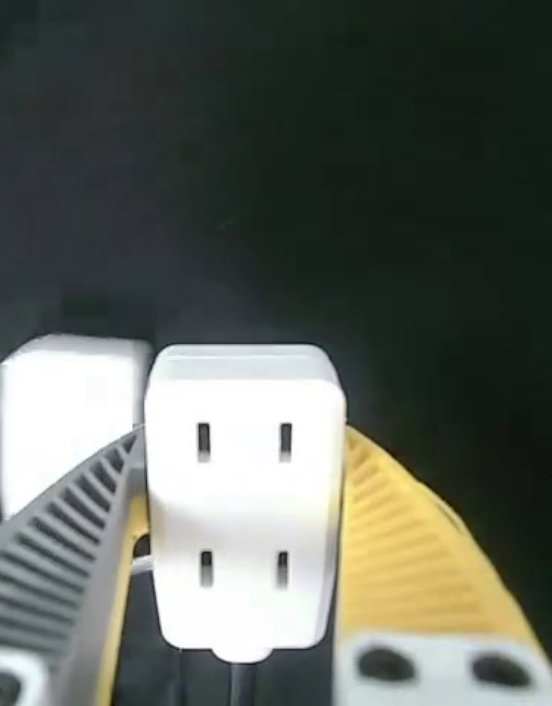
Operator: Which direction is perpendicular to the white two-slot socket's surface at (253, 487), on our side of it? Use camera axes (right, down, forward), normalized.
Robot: (0.06, 0.25, -0.97)
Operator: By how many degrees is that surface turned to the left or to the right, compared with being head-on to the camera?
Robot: To the right by 1 degree.
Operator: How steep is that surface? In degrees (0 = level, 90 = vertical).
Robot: 1 degree.
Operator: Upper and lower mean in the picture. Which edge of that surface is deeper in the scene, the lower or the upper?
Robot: The lower edge.
